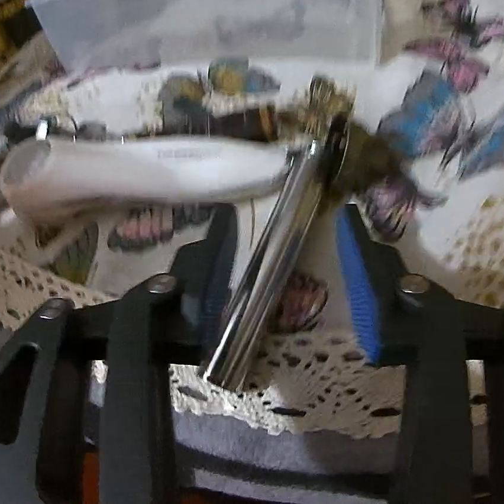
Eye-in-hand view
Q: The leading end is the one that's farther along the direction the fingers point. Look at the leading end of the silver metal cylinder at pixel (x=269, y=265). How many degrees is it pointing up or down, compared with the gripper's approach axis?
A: Up by 28 degrees
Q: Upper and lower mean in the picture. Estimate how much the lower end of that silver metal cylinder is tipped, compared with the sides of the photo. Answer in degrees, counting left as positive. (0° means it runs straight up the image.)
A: 23
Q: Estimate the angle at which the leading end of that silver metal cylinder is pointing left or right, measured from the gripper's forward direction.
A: Right by 22 degrees
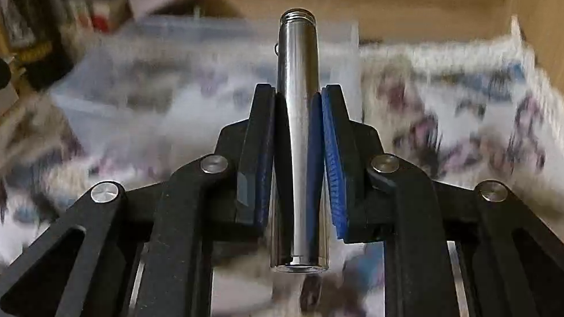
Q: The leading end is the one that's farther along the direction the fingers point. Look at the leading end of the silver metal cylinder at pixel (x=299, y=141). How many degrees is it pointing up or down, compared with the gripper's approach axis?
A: Up by 27 degrees
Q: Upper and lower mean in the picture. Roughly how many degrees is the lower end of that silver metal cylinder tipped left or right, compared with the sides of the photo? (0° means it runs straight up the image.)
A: Right by 1 degree
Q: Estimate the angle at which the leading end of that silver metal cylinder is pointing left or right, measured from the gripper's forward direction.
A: 0 degrees
